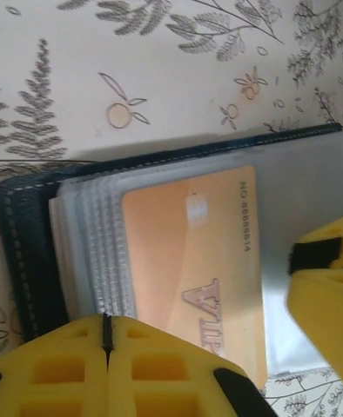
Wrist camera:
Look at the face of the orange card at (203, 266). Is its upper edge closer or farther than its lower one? Closer.
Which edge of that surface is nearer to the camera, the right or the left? Left.
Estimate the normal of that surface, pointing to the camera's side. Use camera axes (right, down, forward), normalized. [0.61, 0.10, -0.79]
